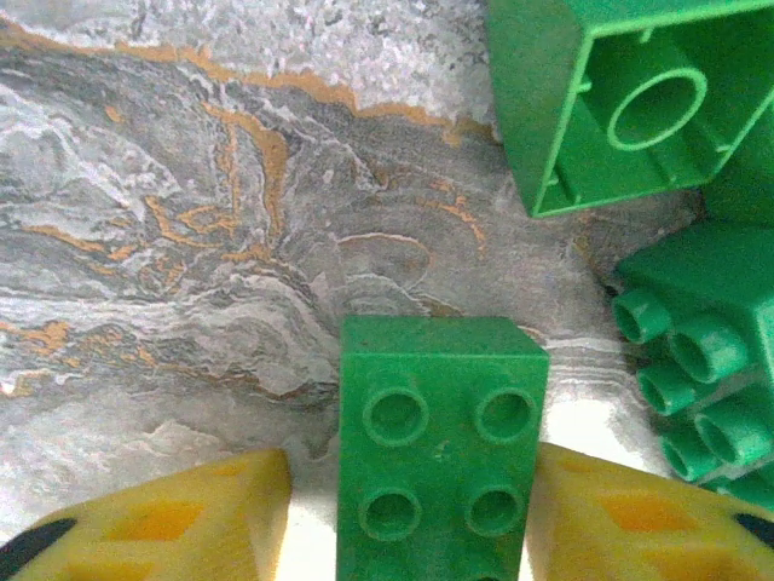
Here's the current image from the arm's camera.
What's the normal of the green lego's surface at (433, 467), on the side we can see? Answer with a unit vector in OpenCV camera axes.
[0.08, 0.22, -0.97]
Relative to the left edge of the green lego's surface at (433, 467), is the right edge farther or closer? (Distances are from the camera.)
farther
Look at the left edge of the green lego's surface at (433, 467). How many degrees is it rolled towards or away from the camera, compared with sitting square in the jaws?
towards by 6°
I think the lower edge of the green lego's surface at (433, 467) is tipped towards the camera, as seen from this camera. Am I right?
no
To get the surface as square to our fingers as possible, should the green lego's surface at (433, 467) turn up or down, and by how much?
turn it down by 12°
